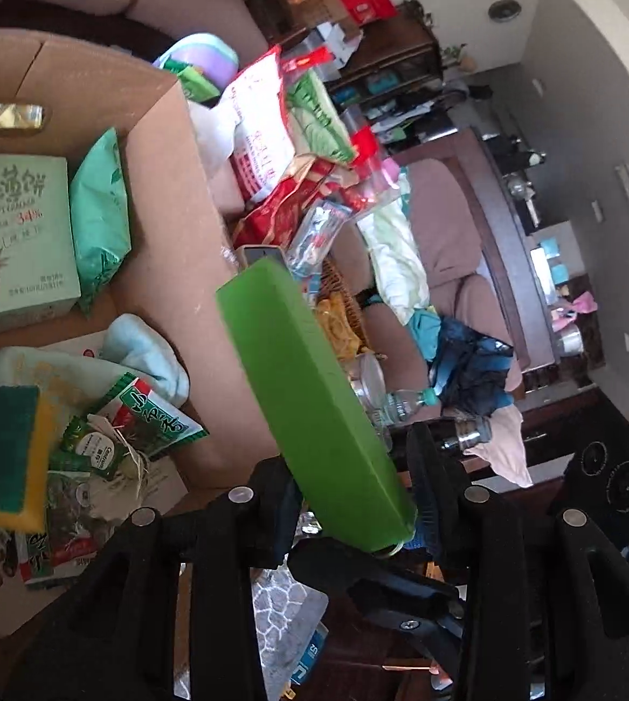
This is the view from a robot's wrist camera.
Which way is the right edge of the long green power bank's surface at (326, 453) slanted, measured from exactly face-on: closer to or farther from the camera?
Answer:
closer
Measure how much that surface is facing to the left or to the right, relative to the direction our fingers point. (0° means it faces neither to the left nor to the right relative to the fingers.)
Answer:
left by 7°
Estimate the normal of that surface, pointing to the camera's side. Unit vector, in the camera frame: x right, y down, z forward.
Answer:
(-0.23, 0.00, -0.97)
